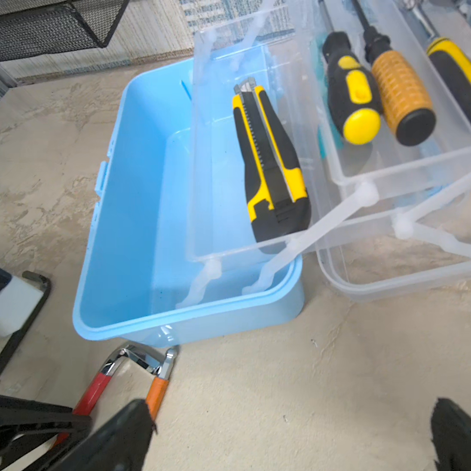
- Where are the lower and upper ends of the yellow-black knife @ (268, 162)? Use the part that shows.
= (290, 234) and (244, 79)
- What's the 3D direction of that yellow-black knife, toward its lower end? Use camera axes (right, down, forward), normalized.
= [0.14, 0.77, -0.62]
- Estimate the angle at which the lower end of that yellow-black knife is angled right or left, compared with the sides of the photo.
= 17 degrees right.
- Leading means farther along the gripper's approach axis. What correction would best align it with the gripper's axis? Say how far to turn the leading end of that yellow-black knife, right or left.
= Turn it 16 degrees right.
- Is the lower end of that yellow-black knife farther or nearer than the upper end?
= Nearer.
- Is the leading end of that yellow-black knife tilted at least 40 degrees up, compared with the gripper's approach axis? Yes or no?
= No.
